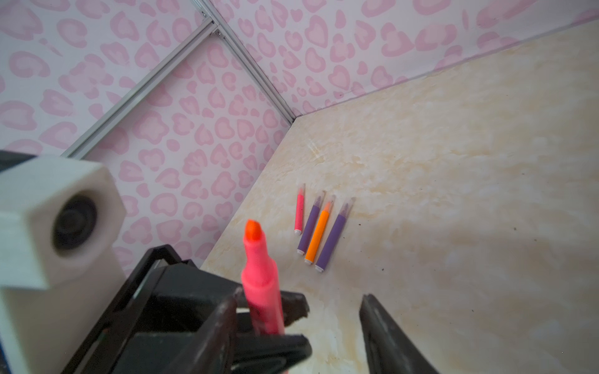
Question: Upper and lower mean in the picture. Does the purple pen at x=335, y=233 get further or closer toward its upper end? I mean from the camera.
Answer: further

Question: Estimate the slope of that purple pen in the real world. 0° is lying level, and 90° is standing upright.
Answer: 1°

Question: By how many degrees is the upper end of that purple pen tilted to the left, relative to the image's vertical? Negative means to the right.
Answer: -24

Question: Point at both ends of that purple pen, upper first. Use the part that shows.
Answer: x=351, y=196 and x=318, y=271

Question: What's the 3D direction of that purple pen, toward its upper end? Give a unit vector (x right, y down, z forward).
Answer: [0.47, -0.79, 0.38]

